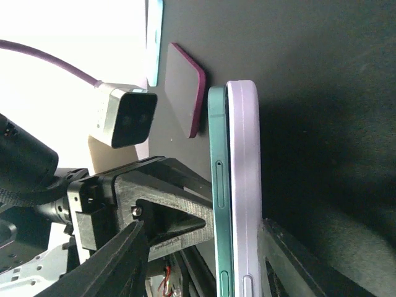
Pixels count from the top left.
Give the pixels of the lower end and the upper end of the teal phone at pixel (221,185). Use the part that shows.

(226,296) and (216,86)

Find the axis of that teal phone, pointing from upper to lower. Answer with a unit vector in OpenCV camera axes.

(0.05, 1.00, 0.01)

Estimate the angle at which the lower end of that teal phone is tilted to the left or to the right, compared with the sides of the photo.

right by 3 degrees

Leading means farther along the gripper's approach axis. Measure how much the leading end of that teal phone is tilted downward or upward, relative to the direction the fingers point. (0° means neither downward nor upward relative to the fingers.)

up by 65 degrees

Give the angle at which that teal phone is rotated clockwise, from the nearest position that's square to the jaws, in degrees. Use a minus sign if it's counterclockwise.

-3

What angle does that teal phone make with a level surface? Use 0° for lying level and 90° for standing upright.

0 degrees

